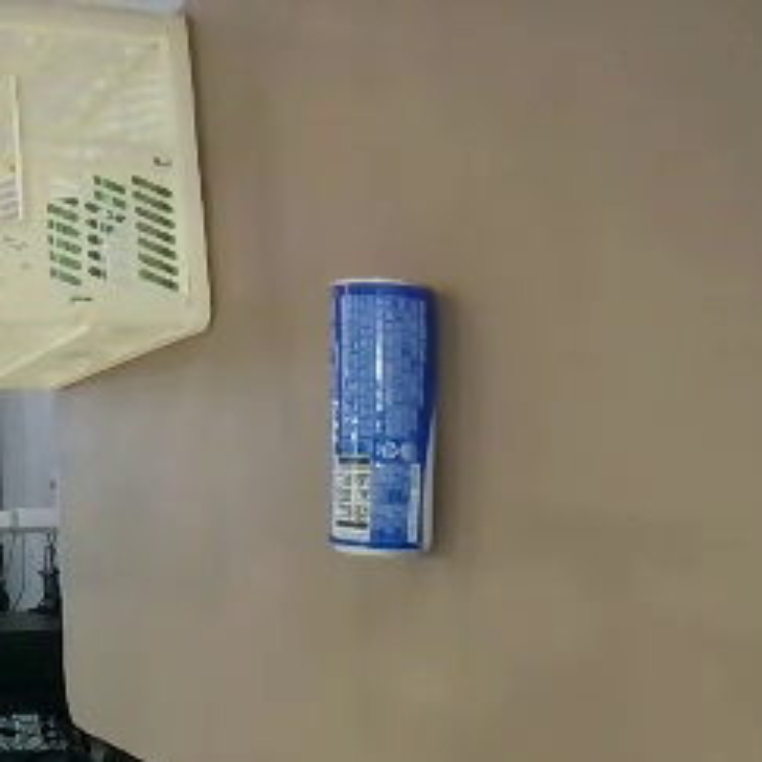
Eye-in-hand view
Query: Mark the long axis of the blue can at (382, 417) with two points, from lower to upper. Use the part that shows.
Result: (377, 554) and (383, 280)
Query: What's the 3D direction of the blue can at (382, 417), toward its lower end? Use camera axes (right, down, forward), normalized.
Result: x=-0.04, y=1.00, z=-0.06
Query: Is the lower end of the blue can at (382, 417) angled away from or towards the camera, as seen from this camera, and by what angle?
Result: towards the camera by 2°
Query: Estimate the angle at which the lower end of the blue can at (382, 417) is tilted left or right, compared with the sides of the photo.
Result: left by 1°
